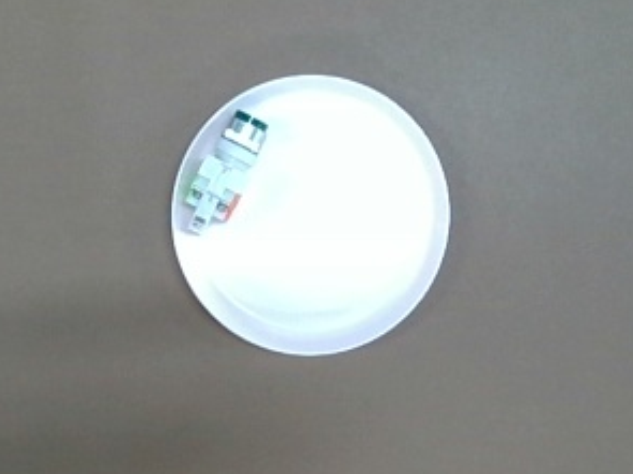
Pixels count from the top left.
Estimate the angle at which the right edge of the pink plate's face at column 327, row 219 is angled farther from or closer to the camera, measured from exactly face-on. 1 degree farther
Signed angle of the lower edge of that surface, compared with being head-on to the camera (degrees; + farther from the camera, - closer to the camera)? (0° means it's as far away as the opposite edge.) 2
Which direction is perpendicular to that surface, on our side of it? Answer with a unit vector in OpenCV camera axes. [0.01, 0.05, -1.00]
